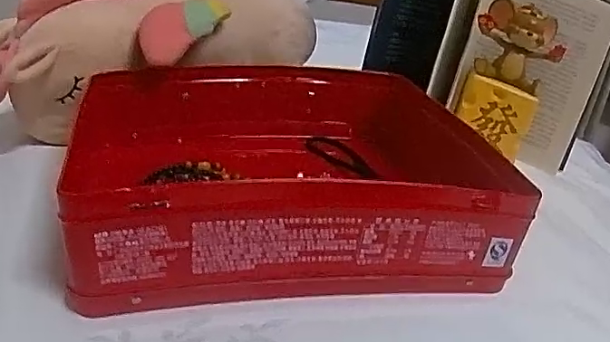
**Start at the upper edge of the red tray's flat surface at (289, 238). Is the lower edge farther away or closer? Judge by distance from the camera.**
farther away

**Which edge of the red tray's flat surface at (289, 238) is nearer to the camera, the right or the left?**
left

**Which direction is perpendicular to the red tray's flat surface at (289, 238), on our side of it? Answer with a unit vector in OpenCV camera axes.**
(0.25, 0.40, -0.88)

